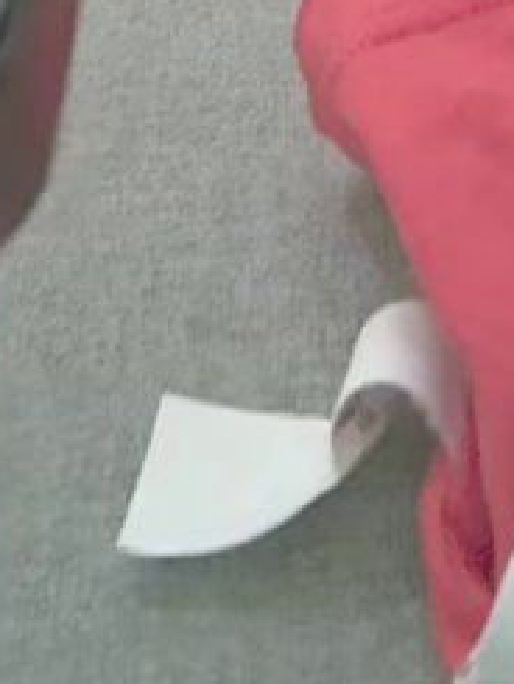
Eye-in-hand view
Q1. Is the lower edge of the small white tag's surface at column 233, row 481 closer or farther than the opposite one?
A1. closer

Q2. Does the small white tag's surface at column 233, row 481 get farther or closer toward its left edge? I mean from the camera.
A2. farther

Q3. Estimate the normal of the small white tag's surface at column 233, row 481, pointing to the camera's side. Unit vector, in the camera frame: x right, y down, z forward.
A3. x=-0.15, y=-0.59, z=-0.80

